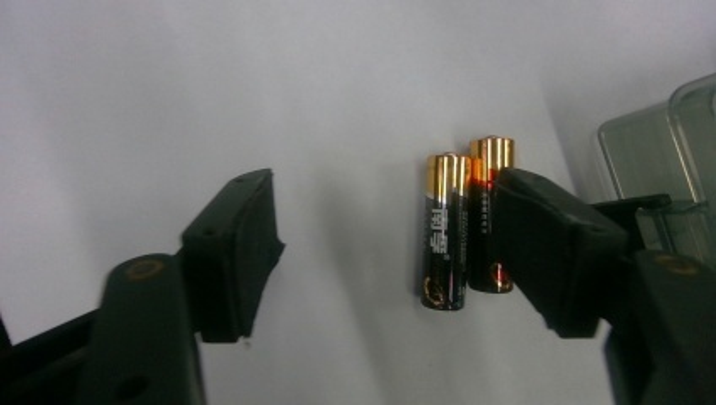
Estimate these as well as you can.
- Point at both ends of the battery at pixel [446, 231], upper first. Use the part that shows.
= [450, 154] and [441, 310]
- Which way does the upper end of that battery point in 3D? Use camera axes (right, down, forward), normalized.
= [0.05, -1.00, -0.02]
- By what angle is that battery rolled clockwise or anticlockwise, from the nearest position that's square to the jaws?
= clockwise by 3°
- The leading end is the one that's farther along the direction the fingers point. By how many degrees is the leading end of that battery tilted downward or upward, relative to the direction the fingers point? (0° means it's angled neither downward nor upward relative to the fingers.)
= upward by 74°
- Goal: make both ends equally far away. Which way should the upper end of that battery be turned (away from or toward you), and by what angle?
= turn it away from me by 5°
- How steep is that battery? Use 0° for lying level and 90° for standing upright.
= 2°
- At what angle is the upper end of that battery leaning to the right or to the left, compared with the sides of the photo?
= to the right by 3°
